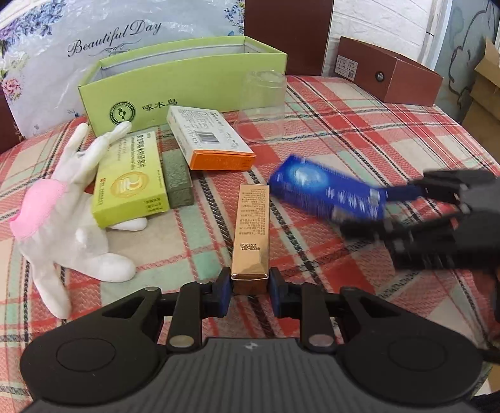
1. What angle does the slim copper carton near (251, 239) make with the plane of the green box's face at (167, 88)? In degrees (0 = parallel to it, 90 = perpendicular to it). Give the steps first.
Ends: upper (252, 184); lower (249, 294)
Axis, lower to upper (right, down, forward): (0.03, -0.76, 0.65)
Other normal: (0.38, 0.74, -0.55)
Result: 66 degrees
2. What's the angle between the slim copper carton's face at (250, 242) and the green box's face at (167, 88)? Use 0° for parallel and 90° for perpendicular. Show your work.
Normal (right, down, forward): (0.00, -0.65, -0.76)
Other normal: (0.38, 0.74, -0.55)
Result: 87 degrees
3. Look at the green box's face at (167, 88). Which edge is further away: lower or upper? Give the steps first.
Normal (right, down, forward): (0.38, 0.74, -0.55)
Result: Lower
